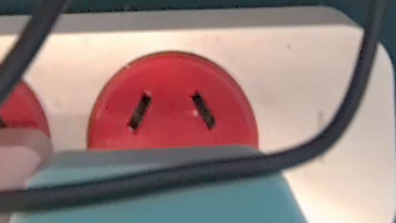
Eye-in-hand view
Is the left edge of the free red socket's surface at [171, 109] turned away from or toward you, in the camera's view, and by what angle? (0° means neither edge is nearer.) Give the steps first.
Normal (right, down, forward): x=0.07, y=0.21, z=-0.98
Result: toward me by 2°

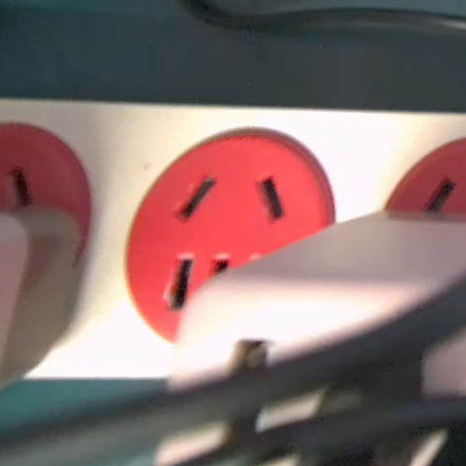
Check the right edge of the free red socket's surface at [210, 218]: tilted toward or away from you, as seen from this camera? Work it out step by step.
Normal (right, down, forward): x=-0.49, y=-0.03, z=-0.87
Result: toward me

